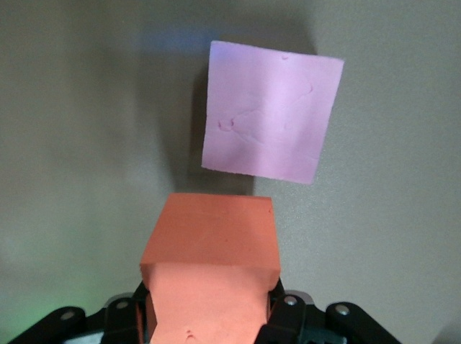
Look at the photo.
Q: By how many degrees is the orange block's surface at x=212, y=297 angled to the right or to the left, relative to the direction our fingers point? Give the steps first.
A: Normal (right, down, forward): x=-0.03, y=0.41, z=-0.91
Fingers: x=0.00, y=-0.11, z=0.99
Result: 2° to the left
